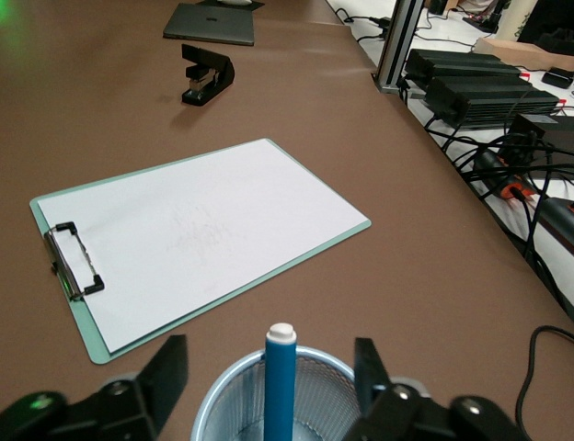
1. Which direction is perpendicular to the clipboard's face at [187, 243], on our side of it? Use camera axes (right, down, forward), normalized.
[0.12, -0.75, -0.66]
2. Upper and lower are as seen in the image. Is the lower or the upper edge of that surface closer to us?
lower
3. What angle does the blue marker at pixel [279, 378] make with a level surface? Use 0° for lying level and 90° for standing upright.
55 degrees
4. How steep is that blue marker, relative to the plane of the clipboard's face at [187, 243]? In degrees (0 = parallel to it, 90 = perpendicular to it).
55 degrees
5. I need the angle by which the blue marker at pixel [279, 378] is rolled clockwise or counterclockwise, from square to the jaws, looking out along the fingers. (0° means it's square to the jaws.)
3 degrees clockwise
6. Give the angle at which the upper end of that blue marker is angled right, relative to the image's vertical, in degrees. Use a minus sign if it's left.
2
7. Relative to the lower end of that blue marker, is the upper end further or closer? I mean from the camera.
closer
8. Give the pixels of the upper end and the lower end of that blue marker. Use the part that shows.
[281, 323] and [278, 440]
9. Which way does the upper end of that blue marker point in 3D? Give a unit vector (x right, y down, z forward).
[0.03, -0.99, -0.12]
